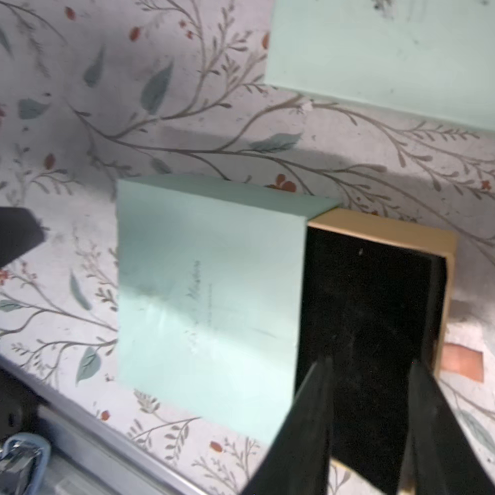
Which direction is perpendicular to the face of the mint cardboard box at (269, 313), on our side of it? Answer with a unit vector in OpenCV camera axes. (-0.58, 0.24, -0.77)
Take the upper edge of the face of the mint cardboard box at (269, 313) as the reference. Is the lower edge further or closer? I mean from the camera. Further.
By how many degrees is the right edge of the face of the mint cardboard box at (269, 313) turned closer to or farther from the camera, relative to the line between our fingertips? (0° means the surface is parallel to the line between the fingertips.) Closer by 15 deg.
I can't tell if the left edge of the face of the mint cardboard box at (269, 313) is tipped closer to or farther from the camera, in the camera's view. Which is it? Farther.
